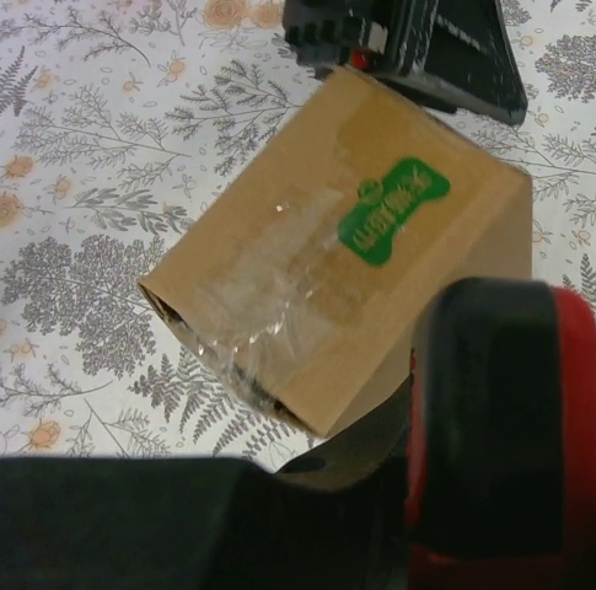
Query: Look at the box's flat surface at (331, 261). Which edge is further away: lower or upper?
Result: Upper.
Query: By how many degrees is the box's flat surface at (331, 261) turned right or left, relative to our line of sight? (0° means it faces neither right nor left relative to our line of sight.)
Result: Left by 19 deg.
